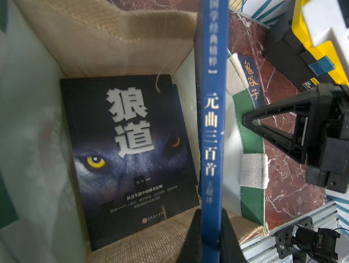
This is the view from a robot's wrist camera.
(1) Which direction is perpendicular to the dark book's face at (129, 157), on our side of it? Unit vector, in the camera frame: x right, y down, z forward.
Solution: x=0.17, y=-0.14, z=-0.98
